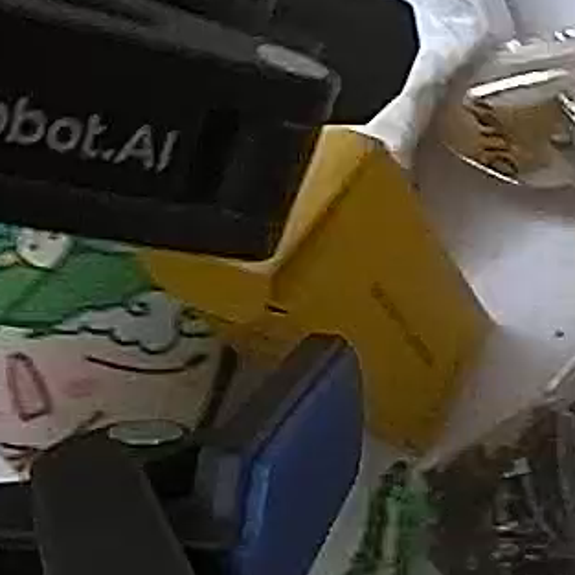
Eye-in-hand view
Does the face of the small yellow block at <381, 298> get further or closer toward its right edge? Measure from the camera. Further
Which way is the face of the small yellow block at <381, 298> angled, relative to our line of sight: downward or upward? Downward
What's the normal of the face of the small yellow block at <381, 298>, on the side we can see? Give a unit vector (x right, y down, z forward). (0.79, 0.35, -0.51)
